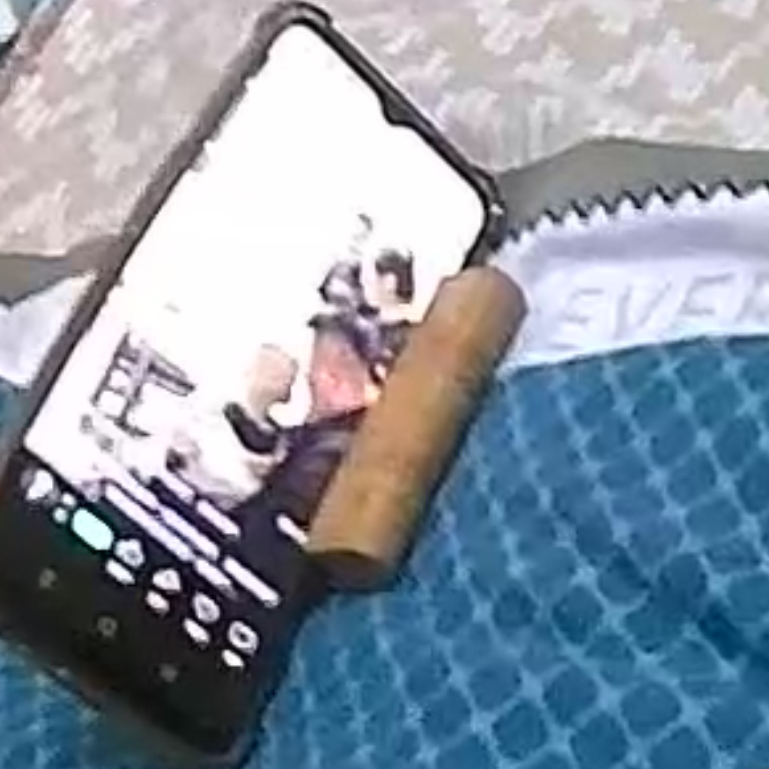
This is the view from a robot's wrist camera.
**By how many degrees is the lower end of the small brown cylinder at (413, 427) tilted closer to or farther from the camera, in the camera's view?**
29 degrees closer to the camera

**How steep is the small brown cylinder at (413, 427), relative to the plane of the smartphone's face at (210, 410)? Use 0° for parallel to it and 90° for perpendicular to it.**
2 degrees

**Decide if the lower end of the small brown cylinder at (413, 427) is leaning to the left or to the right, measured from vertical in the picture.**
to the left

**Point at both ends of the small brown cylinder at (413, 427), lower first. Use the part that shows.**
(330, 583) and (501, 272)

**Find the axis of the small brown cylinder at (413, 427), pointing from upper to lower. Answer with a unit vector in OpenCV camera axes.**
(-0.46, 0.74, -0.48)

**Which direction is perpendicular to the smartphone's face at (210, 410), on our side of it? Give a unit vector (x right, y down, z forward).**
(0.52, -0.26, -0.81)

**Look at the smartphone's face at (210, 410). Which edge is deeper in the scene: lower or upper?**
the upper edge

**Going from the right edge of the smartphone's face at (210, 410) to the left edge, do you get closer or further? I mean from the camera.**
closer

